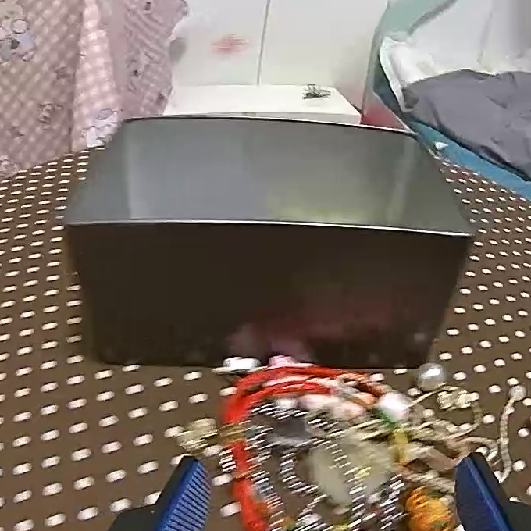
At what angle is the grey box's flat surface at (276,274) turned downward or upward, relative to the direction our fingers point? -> down by 31°
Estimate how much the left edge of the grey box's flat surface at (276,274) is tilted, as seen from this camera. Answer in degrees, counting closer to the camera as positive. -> 1
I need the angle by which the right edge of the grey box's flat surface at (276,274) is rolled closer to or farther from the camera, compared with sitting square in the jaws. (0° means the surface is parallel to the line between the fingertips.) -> farther by 5°
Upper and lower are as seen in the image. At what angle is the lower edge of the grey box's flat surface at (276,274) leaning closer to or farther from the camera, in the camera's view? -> farther by 38°
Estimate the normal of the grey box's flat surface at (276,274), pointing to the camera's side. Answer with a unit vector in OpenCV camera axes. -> (-0.01, 0.60, -0.80)
